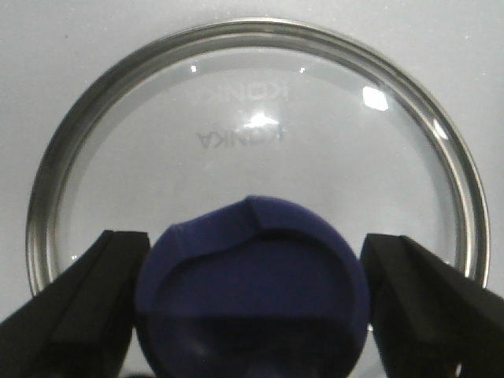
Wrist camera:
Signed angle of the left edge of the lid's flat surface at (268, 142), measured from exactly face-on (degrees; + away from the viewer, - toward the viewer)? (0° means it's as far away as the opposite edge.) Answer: 0
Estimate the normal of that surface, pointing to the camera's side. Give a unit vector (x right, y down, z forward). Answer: x=-0.03, y=0.13, z=-0.99
